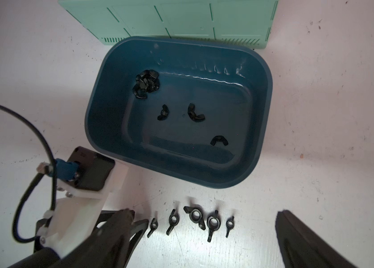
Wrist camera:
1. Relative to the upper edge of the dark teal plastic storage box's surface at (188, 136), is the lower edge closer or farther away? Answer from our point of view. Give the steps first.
Normal (right, down, forward): [-0.30, -0.17, -0.94]
Result: closer
